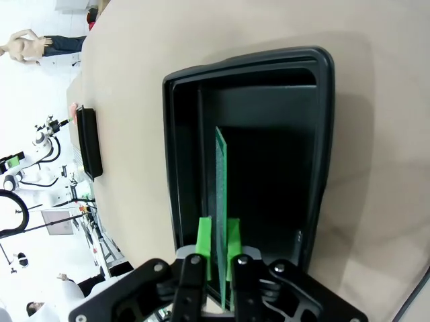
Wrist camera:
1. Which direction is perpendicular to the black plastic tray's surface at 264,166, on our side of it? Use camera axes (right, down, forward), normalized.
(-0.76, 0.17, -0.63)
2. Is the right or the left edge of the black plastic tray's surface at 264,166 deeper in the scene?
the left edge
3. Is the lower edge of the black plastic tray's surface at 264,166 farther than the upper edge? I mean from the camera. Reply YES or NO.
YES
